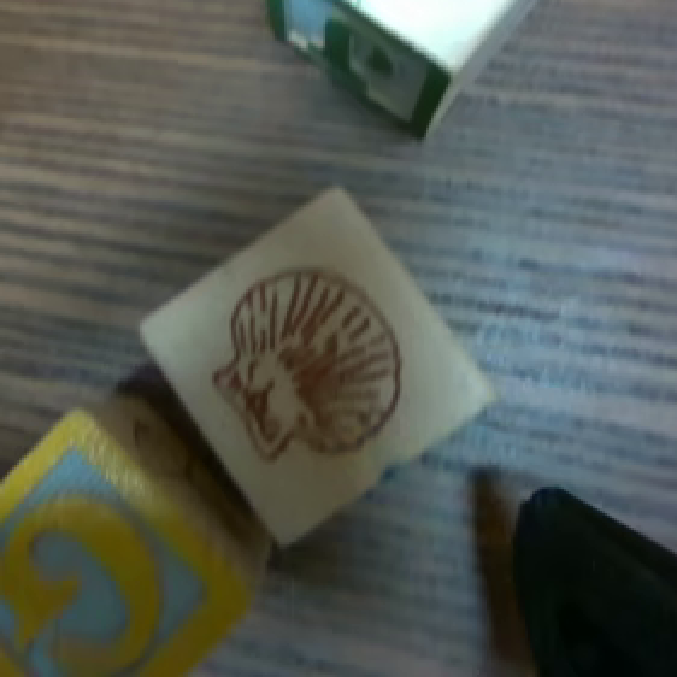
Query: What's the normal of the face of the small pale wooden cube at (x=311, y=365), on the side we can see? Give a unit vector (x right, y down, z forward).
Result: [0.03, -0.03, -1.00]
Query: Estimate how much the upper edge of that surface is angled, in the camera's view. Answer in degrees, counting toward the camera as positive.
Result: 0
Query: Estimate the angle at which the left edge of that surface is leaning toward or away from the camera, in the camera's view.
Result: 0 deg.
